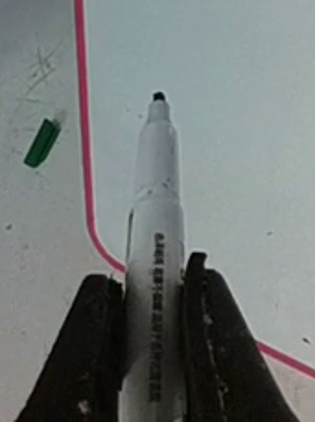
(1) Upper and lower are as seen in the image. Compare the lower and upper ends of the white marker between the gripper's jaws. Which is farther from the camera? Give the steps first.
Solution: Ends: upper (158, 93); lower (151, 421)
Axis, lower to upper (right, down, forward): x=0.01, y=-0.71, z=0.71
Result: upper
